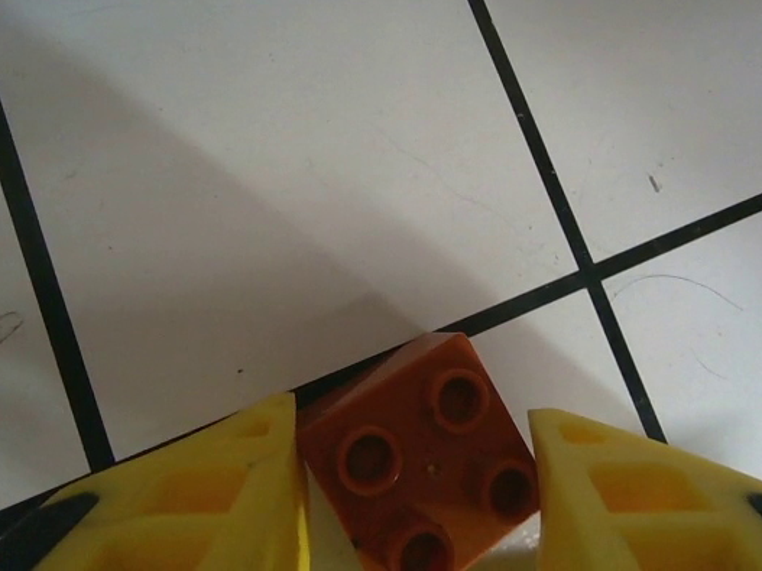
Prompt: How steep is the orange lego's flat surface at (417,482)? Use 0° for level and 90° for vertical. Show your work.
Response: Normal (right, down, forward): [0.15, -0.05, -0.99]
Up: [0.19, -0.09, -0.98]
Result: 3 deg.

